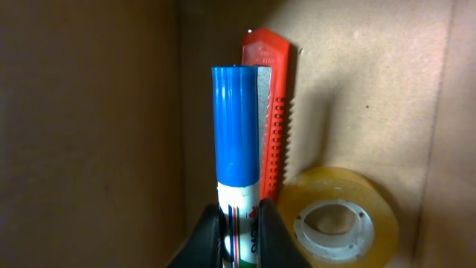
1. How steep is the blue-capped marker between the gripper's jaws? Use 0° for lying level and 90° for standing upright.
3 deg
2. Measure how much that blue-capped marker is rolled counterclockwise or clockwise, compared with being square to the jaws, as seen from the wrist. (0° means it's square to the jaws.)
CCW by 3 deg
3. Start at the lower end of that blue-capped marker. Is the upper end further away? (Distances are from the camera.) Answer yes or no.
no
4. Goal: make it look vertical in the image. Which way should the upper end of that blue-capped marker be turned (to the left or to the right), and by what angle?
turn it right by 3 deg
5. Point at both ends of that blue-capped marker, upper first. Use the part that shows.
(234, 65) and (243, 266)
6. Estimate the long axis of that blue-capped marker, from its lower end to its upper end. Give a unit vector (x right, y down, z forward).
[-0.04, -0.97, -0.24]
